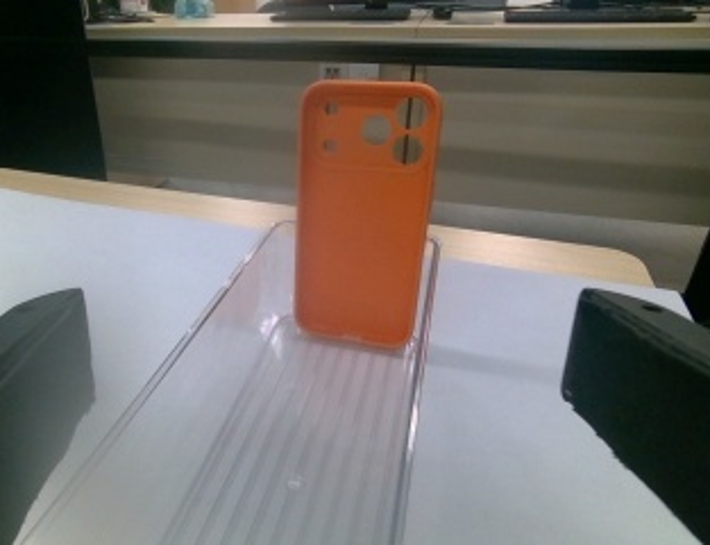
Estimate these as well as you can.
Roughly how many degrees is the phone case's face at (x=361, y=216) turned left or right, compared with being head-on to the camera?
Left by 7°
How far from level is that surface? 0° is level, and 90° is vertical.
80°
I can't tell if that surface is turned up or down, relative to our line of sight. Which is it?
Down
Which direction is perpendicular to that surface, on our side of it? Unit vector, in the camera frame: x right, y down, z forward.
[-0.14, 0.33, -0.93]
